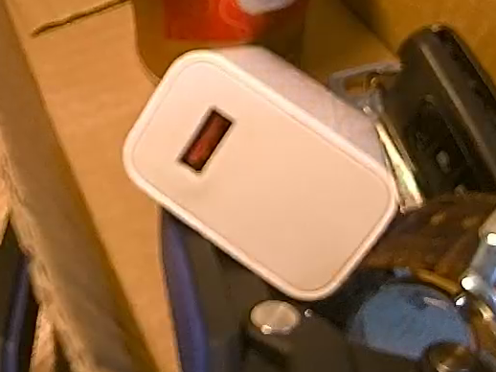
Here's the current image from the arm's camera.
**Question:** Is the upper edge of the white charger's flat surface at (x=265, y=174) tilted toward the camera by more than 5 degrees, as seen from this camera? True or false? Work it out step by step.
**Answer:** Normal (right, down, forward): [-0.20, 0.27, -0.94]
Result: True.

